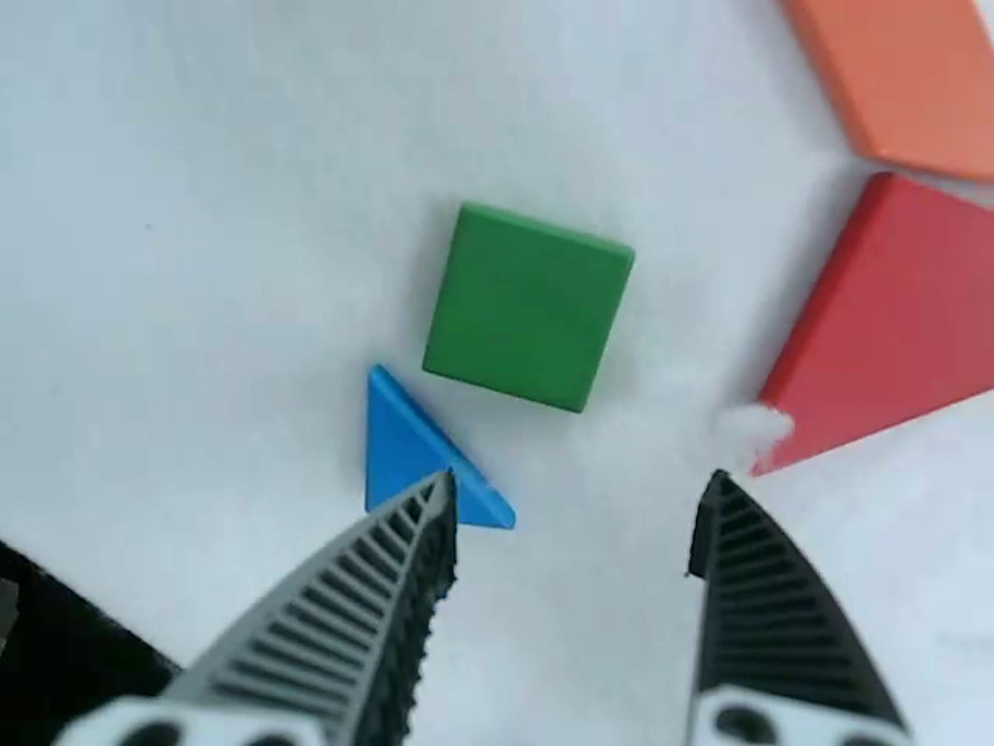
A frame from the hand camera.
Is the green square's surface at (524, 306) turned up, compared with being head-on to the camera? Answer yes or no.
no
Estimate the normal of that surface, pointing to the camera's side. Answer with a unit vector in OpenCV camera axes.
x=-0.06, y=0.34, z=-0.94
